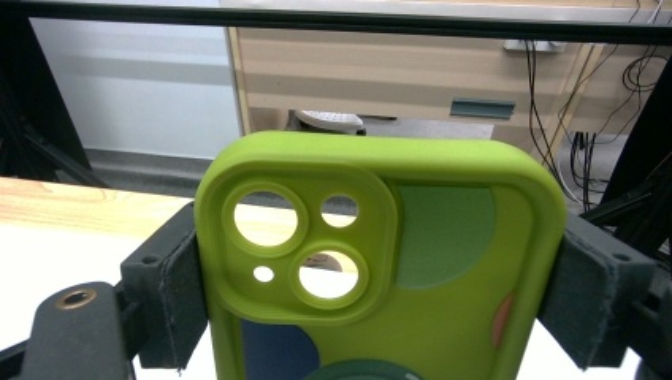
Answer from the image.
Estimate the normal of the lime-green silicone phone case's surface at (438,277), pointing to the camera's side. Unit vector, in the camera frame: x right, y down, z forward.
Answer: [0.01, 0.36, -0.93]
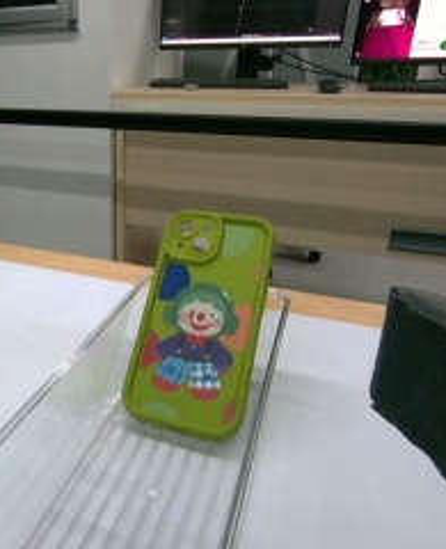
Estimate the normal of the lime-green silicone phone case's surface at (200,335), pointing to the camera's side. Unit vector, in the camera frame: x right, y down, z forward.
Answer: [-0.09, -0.42, -0.90]
